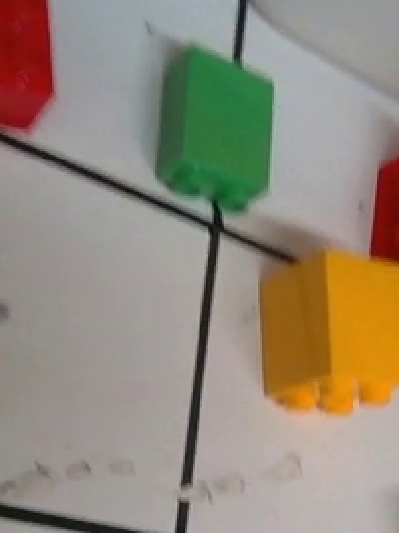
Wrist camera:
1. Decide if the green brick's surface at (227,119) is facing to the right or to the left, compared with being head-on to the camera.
Right.
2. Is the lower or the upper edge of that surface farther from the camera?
Upper.
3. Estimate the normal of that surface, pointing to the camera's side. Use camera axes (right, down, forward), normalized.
[0.50, -0.33, -0.80]
